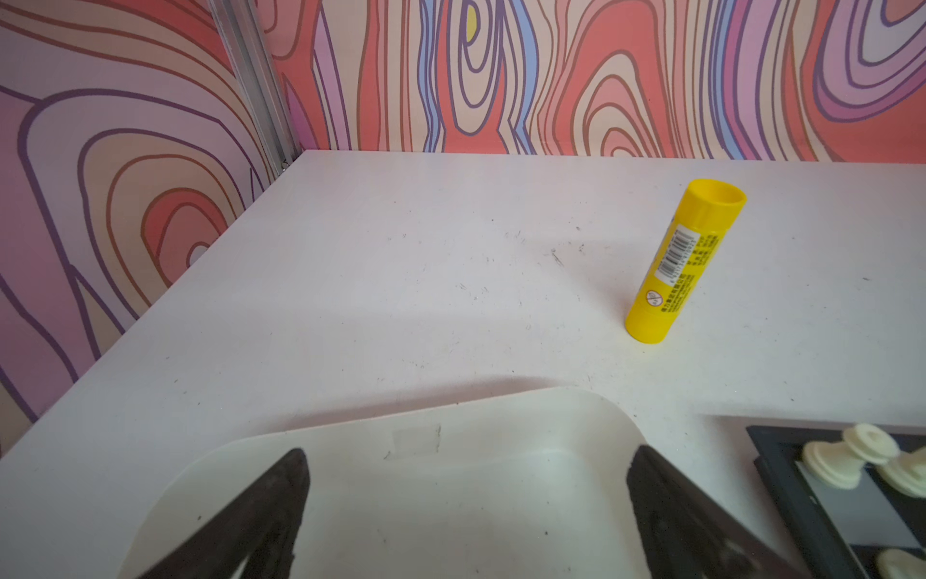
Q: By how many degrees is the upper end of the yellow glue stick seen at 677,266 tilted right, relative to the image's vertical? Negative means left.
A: 27
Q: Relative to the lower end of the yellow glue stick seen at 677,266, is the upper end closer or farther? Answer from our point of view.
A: Closer
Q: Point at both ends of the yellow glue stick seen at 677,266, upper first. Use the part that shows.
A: 720,181 and 639,340
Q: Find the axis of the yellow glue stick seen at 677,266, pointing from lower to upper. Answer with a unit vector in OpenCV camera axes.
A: x=-0.01, y=-0.74, z=-0.67
